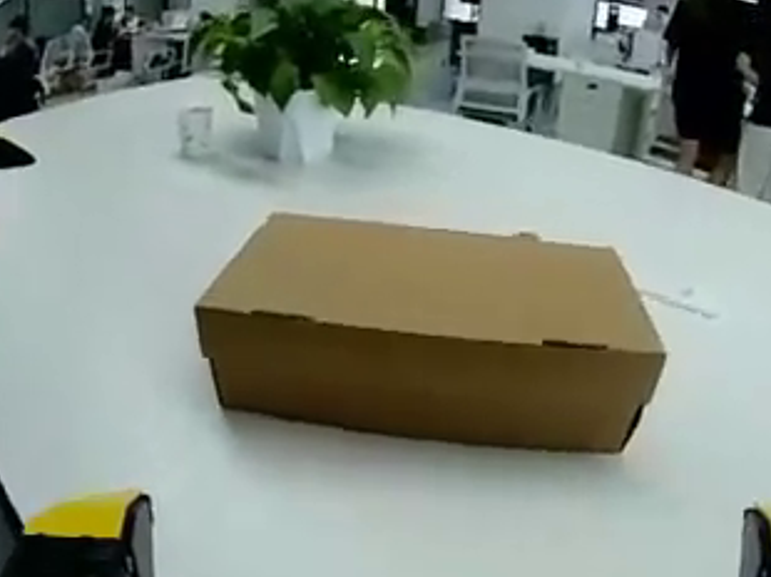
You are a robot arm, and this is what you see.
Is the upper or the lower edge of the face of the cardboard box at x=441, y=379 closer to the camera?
Upper

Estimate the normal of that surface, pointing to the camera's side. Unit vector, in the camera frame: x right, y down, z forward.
[-0.16, 0.52, -0.84]

